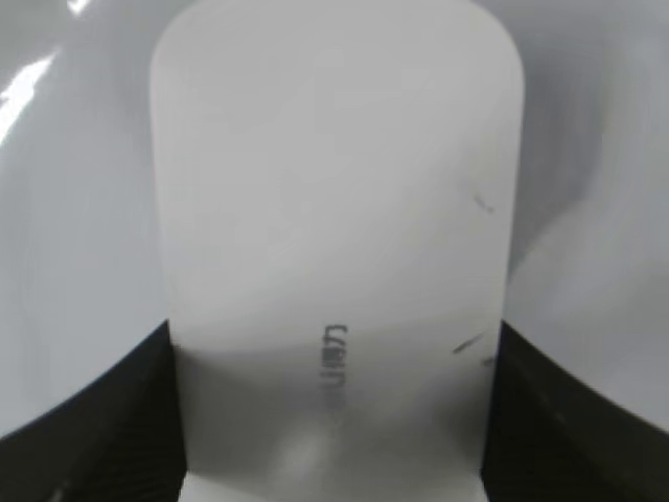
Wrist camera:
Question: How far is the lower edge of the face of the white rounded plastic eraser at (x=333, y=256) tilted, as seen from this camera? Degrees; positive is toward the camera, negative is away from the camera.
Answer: -16

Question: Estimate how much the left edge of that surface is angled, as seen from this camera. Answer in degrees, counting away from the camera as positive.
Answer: 2

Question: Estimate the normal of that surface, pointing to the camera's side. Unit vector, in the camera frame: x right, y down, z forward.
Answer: [-0.04, 0.26, -0.96]

